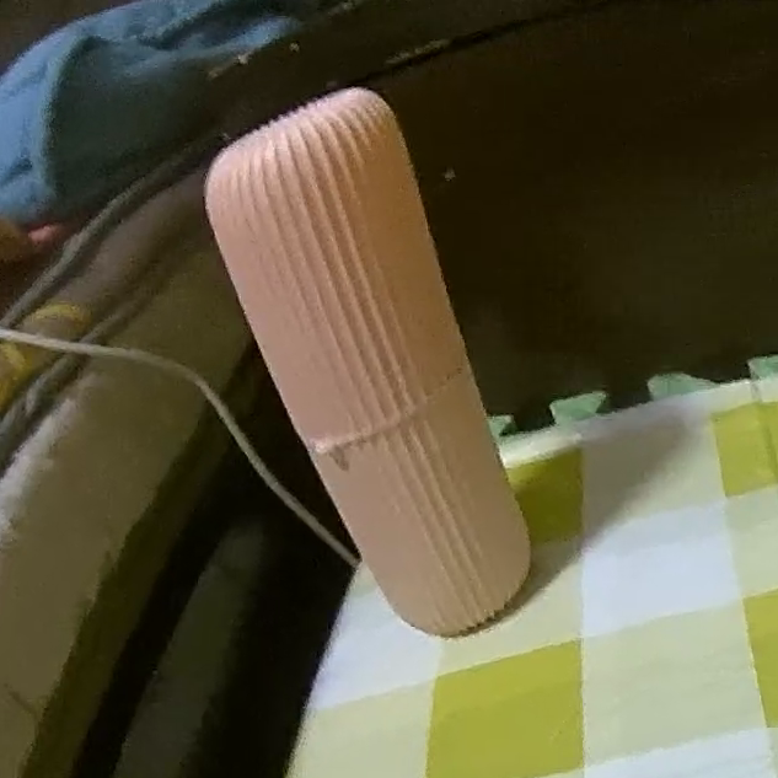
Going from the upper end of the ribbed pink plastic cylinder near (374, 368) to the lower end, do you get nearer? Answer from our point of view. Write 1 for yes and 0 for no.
0
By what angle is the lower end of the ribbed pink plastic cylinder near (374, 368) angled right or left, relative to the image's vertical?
18 degrees right
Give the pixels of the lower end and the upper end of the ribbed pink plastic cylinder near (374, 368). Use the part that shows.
(471, 628) and (303, 106)
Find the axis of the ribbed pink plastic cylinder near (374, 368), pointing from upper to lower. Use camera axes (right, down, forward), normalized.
[0.34, 0.85, 0.40]
